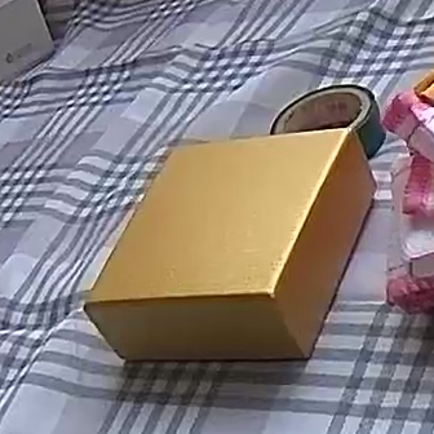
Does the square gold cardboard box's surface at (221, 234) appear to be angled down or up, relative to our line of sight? Up
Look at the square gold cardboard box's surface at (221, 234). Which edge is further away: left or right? Left
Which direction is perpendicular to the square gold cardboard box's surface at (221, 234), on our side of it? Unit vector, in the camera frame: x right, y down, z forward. (-0.42, -0.70, -0.58)
